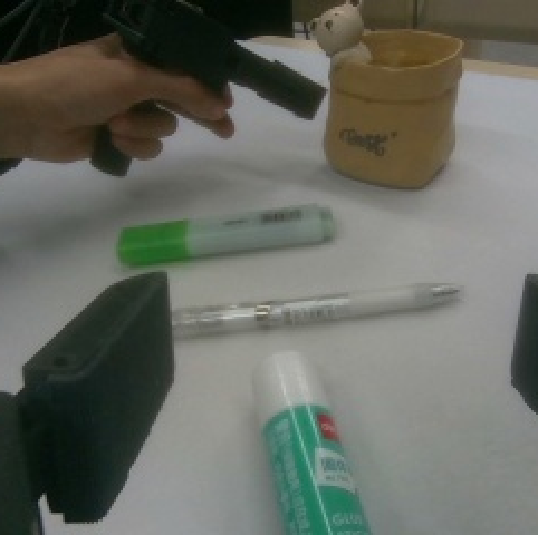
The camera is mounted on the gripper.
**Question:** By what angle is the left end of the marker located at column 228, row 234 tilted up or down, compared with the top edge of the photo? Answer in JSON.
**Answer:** {"direction": "down", "degrees": 7}

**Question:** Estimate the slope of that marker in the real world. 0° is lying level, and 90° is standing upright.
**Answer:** 1 degree

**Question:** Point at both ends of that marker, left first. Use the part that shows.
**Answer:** column 118, row 248 and column 333, row 221

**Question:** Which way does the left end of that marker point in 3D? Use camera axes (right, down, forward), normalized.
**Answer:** (-0.99, 0.12, 0.03)

